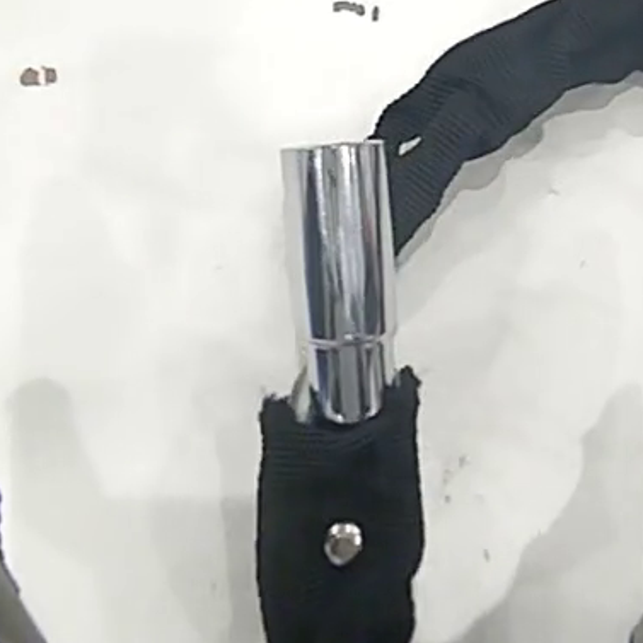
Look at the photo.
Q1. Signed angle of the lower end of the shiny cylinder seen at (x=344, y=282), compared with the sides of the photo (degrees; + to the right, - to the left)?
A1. 4

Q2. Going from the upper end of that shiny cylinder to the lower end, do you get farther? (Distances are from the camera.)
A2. yes

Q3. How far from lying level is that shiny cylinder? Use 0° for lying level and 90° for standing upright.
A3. 30°

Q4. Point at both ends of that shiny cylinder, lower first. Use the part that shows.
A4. (x=355, y=422) and (x=334, y=143)

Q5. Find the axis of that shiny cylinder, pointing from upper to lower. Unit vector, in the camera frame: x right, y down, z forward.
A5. [0.08, 0.97, 0.22]

